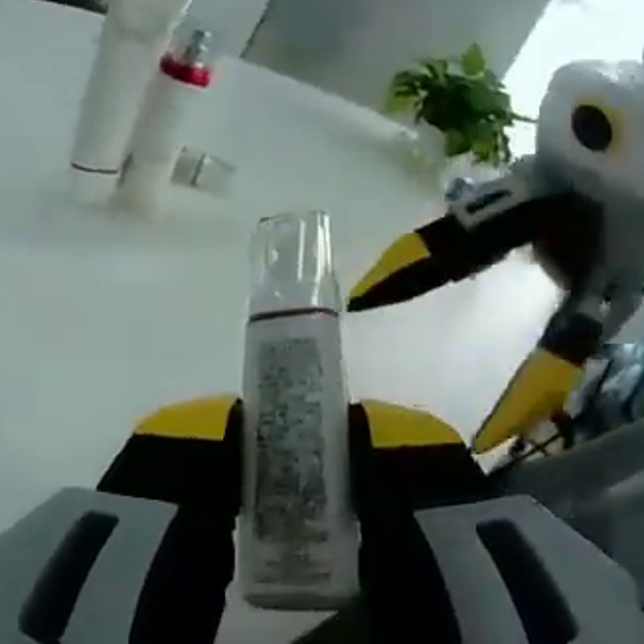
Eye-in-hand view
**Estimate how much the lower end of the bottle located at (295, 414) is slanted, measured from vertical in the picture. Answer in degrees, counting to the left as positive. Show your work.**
Ends: lower (299, 609); upper (292, 212)
Result: -1

